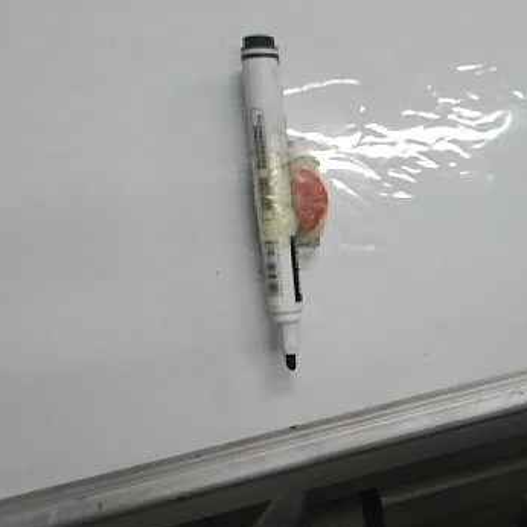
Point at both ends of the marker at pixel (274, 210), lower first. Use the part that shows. (289, 369) and (257, 35)
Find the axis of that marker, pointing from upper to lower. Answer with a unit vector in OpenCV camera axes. (0.09, 0.99, 0.10)
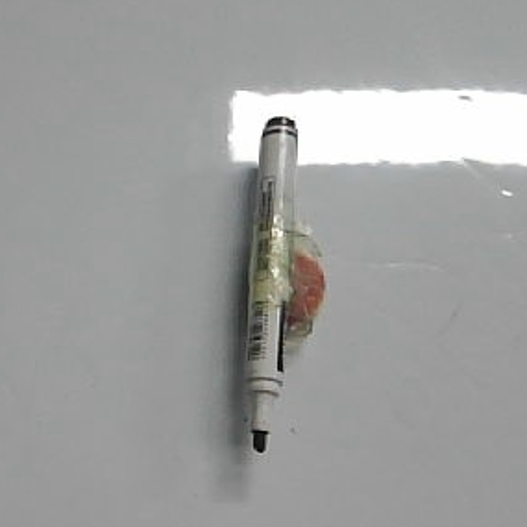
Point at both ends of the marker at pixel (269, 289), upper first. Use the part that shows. (280, 117) and (258, 452)
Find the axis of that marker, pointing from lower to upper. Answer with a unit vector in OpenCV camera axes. (0.05, -0.90, 0.44)
